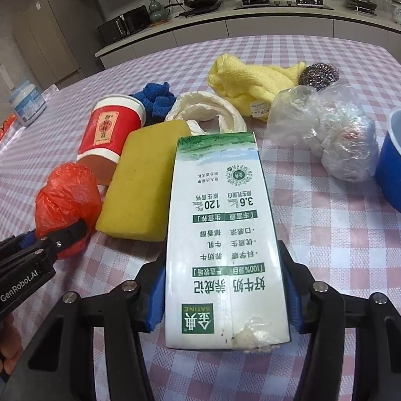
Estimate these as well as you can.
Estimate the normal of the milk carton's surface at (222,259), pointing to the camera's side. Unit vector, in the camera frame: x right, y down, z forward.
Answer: x=-0.23, y=-0.51, z=-0.83
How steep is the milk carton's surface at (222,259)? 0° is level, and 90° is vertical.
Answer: 4 degrees
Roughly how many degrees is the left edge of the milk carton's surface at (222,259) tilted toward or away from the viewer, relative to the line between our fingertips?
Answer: 9 degrees away
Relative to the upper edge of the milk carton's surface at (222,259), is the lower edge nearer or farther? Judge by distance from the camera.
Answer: nearer
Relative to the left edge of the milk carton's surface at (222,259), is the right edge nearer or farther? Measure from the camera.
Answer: nearer
